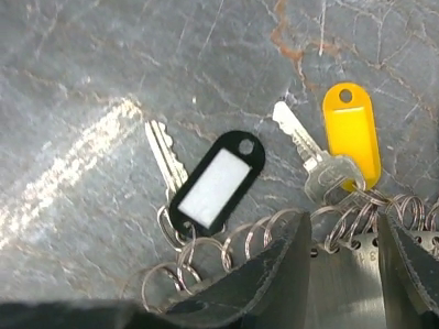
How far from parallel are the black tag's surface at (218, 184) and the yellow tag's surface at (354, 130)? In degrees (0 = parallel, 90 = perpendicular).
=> 6°
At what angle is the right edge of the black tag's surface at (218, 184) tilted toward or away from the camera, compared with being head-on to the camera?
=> toward by 2°
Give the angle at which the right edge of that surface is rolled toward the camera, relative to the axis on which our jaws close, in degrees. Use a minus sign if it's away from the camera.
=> -15
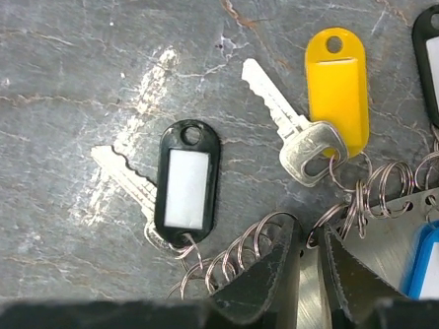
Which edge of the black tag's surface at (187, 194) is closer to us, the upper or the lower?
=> upper
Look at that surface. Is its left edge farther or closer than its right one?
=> farther
